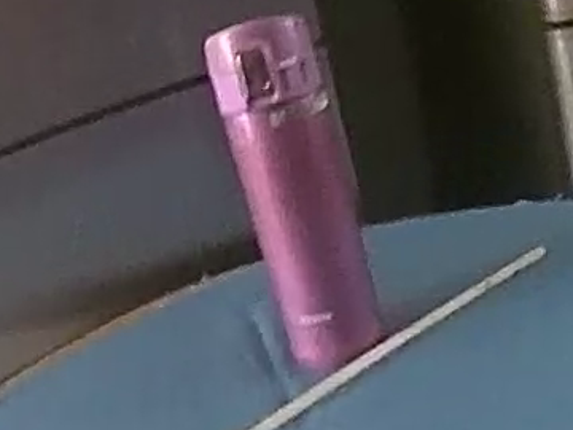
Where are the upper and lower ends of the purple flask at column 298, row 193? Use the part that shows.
column 258, row 19 and column 340, row 369
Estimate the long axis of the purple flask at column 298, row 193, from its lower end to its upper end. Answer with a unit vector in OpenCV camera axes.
[-0.24, -0.93, -0.29]
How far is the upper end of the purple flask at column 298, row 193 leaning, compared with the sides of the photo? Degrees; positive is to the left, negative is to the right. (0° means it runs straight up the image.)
13
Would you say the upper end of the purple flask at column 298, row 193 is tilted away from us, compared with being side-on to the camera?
No
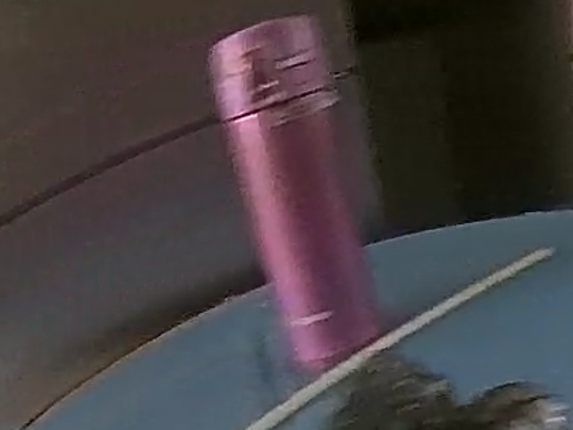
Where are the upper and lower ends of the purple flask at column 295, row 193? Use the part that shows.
column 257, row 23 and column 343, row 363
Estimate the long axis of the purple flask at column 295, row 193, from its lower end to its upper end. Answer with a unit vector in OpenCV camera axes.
[-0.30, -0.93, -0.22]
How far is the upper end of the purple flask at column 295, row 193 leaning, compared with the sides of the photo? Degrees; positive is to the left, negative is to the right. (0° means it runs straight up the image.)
14
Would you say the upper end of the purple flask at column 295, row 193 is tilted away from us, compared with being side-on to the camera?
No
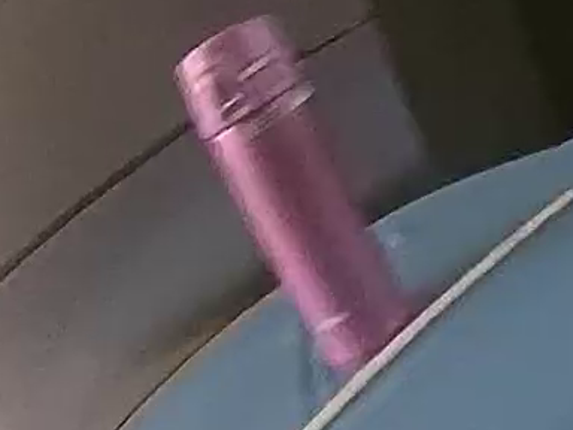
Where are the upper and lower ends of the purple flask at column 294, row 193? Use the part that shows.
column 221, row 31 and column 379, row 353
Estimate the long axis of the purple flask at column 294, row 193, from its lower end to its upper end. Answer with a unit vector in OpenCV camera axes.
[-0.50, -0.84, -0.23]
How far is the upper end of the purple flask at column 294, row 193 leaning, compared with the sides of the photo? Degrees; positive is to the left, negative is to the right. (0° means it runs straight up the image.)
26
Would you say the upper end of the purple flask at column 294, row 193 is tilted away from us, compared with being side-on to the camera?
No
